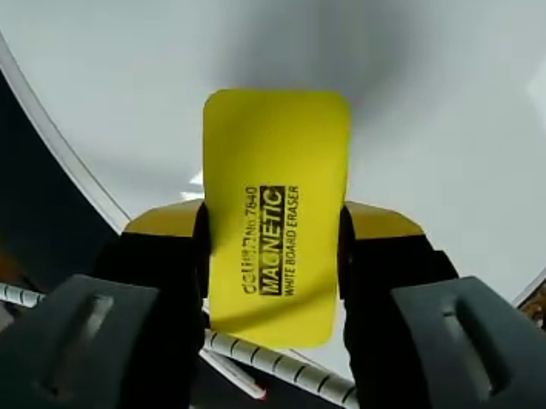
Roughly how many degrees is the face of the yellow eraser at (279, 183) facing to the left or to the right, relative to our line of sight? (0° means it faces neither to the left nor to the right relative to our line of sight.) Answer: to the right by 3 deg
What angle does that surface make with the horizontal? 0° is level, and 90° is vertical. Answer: 14 deg
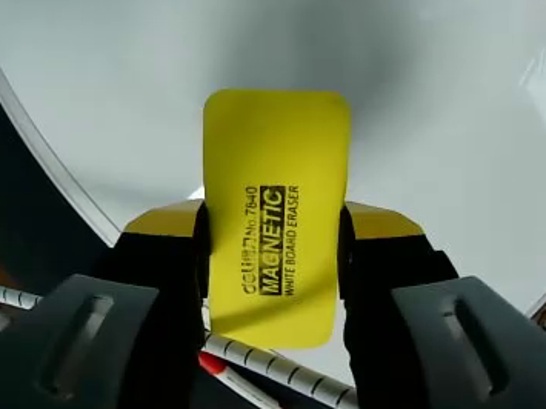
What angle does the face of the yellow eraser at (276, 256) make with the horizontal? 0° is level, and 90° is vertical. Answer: 3 deg
